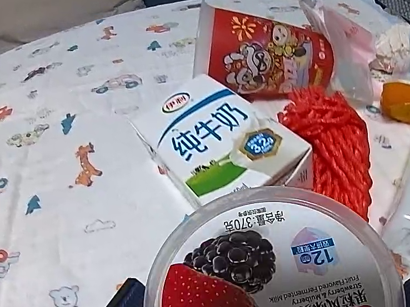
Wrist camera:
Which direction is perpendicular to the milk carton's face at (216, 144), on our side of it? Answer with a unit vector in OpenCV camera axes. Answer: x=-0.27, y=-0.64, z=-0.71
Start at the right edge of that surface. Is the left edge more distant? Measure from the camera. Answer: Yes.
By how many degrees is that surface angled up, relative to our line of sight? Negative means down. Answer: 43
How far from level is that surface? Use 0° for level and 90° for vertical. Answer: 11°.
